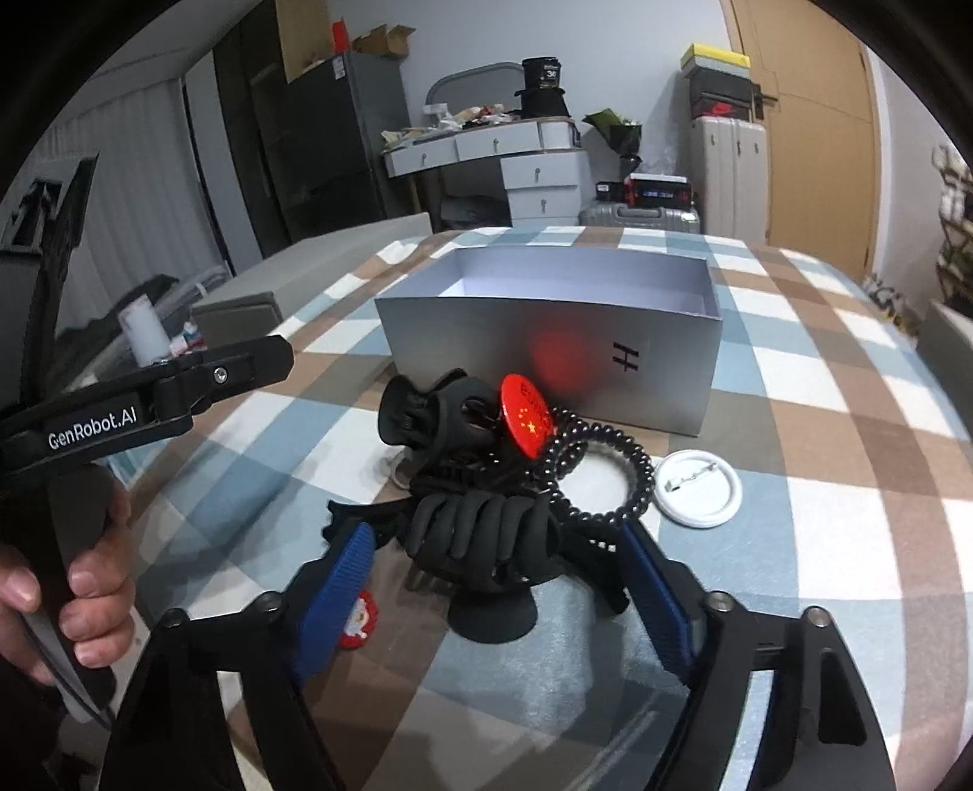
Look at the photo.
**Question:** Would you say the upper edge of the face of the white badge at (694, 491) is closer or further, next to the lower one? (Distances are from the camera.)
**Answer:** Further

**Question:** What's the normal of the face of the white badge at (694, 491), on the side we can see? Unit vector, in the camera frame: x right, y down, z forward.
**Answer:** (-0.16, -0.79, -0.59)

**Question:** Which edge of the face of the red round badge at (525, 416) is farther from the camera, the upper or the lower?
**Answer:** Upper

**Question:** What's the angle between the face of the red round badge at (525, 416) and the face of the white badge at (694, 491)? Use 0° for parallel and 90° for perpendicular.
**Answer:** 58 degrees

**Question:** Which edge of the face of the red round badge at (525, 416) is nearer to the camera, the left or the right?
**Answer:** Left

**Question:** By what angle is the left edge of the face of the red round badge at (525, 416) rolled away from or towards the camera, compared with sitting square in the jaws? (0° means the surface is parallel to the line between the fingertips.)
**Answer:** 48 degrees towards

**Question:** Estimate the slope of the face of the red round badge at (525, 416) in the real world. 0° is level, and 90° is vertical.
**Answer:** 59 degrees

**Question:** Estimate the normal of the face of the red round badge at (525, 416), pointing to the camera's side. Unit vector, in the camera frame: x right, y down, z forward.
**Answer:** (0.73, -0.39, -0.56)

